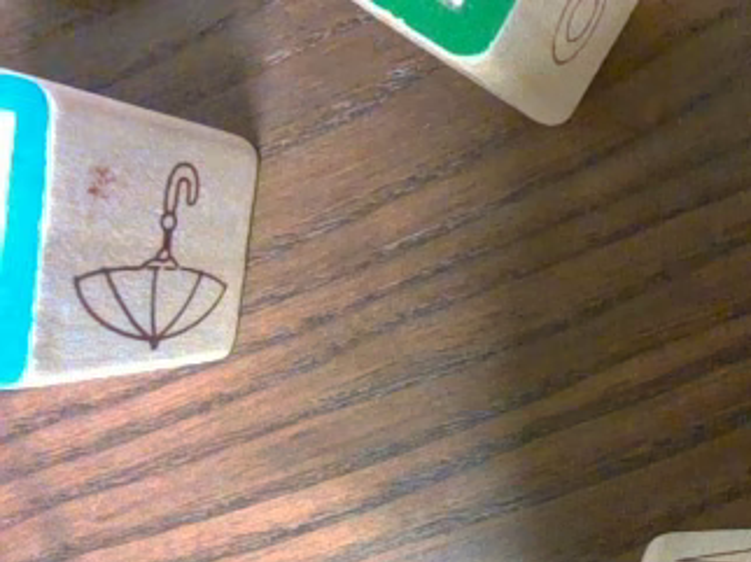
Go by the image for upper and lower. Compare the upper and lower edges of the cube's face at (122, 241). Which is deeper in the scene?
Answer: the lower edge
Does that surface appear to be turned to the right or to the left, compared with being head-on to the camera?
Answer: to the right
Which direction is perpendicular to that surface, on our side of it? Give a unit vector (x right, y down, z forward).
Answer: (0.88, 0.21, -0.43)
